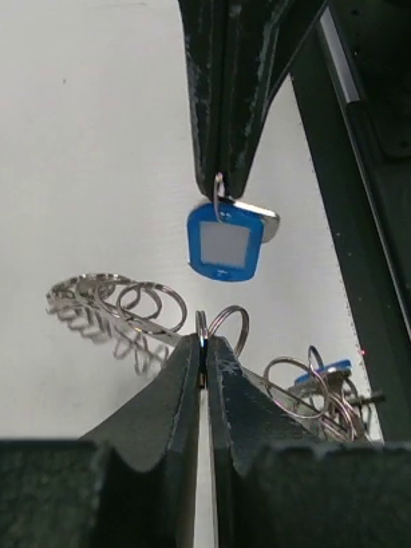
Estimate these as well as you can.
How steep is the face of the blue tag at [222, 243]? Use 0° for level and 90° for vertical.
75°
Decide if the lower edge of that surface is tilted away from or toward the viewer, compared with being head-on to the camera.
away
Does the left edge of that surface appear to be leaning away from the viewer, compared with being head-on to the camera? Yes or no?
yes
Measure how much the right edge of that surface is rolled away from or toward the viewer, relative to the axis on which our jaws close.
toward by 7°
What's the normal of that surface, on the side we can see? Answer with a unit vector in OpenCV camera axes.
[-0.13, 0.74, -0.66]
